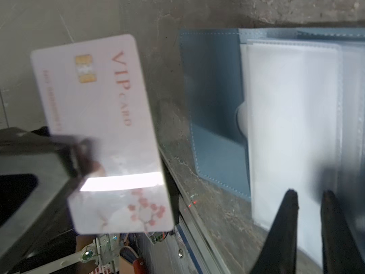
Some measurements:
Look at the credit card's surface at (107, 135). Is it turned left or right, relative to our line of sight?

left

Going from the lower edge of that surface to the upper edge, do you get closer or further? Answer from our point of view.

closer

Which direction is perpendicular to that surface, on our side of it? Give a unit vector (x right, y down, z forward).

x=-0.55, y=0.35, z=-0.75

